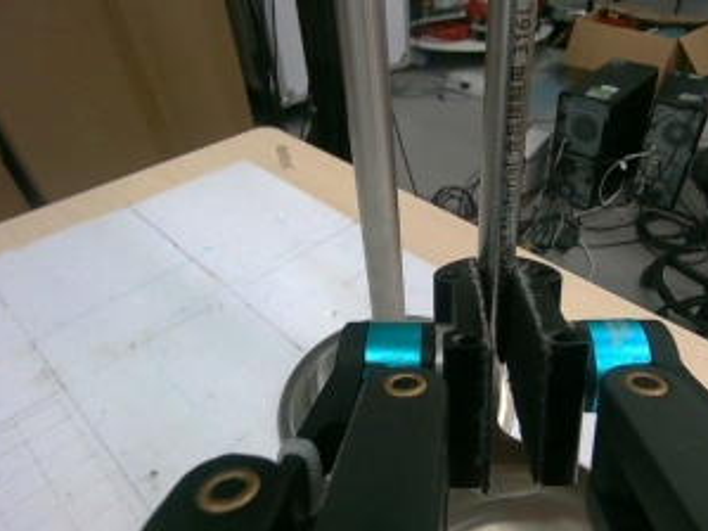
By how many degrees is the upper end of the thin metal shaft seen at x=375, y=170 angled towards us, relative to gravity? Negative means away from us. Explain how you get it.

Ends: upper x=356, y=0; lower x=391, y=320
Axis, lower to upper (right, down, forward): [-0.12, -0.79, -0.60]
Up: [-0.10, -0.78, -0.61]
Result: -1

